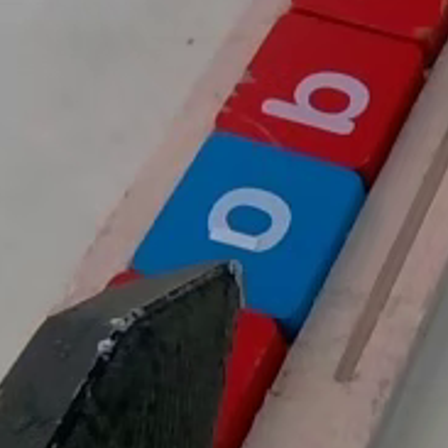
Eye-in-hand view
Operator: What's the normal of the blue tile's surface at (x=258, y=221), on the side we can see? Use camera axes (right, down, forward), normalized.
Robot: x=-0.17, y=-0.52, z=-0.83
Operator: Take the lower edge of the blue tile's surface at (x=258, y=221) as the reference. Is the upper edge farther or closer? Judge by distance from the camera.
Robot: Farther.
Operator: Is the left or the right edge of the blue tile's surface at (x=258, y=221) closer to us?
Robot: The right edge.
